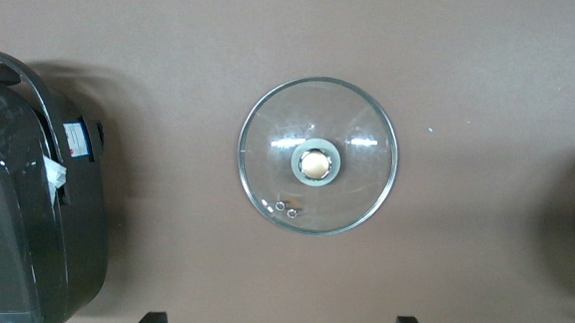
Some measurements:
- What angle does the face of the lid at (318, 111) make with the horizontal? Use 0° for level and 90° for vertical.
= 0°
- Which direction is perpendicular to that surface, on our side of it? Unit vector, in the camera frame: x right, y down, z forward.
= x=-0.10, y=0.11, z=-0.99
